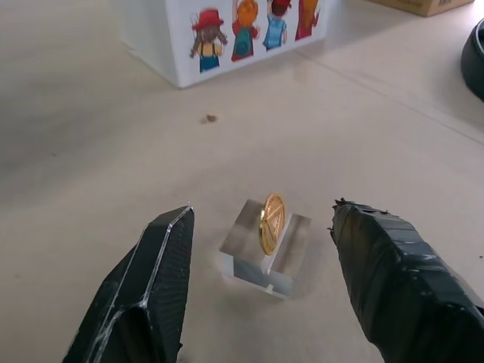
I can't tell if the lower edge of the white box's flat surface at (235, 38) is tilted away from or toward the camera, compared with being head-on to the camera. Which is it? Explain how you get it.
Normal (right, down, forward): x=0.61, y=0.58, z=-0.54
Result: away

